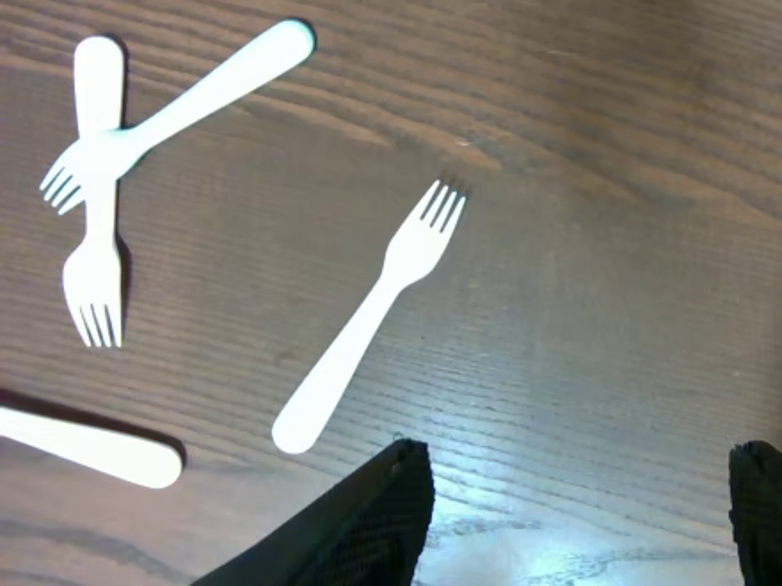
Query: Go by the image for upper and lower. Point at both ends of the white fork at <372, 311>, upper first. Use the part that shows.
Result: <454, 188> and <281, 450>
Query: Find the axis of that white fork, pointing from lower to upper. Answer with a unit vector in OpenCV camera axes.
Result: x=0.53, y=-0.83, z=-0.16
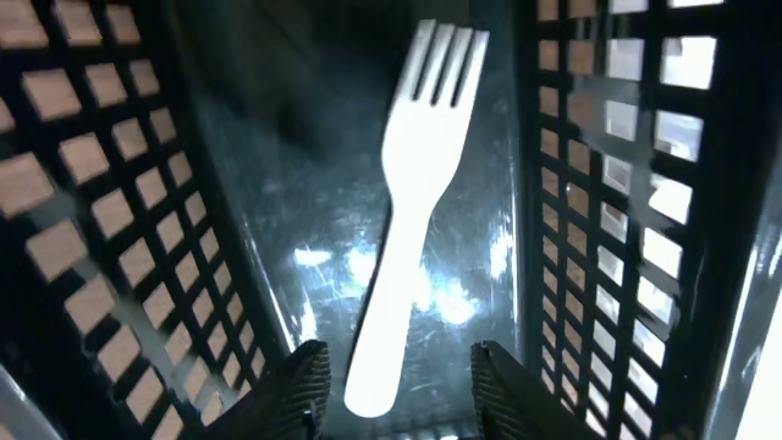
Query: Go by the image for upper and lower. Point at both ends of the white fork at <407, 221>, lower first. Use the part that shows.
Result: <369, 417> and <445, 23>
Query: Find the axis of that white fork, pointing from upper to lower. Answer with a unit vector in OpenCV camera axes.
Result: x=-0.16, y=0.90, z=0.42
